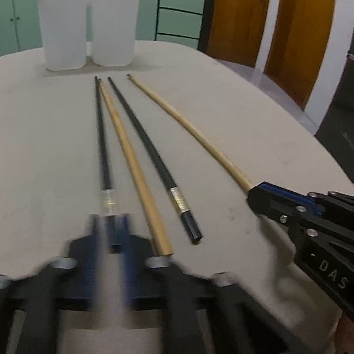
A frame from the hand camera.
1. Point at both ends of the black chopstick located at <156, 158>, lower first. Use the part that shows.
<199, 242> and <108, 78>
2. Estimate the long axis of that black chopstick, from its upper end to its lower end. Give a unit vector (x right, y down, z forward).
[0.42, 0.72, -0.55]
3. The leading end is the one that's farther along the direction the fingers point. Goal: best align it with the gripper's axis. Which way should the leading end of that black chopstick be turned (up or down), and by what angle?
turn it 29° down
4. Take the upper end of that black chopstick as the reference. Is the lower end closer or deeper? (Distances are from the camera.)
closer
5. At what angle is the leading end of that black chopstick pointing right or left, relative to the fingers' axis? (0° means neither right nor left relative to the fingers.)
15° left
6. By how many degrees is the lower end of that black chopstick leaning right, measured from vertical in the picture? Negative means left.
29
